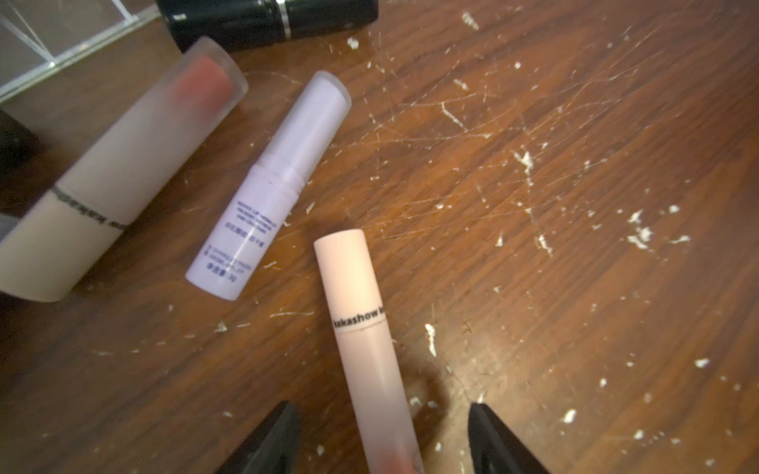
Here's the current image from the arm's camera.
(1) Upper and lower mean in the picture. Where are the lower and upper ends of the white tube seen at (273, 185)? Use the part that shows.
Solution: (208, 292) and (338, 80)
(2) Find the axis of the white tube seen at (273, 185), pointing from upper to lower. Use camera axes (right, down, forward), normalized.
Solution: [-0.45, 0.85, -0.27]
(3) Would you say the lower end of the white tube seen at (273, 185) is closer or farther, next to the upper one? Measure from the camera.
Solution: Closer.
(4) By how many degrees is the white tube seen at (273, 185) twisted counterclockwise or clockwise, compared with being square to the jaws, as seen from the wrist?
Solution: CW by 34°.
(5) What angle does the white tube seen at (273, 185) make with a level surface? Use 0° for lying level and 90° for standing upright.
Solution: 2°.
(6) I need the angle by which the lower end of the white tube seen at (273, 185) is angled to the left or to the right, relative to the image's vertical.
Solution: Left by 31°.
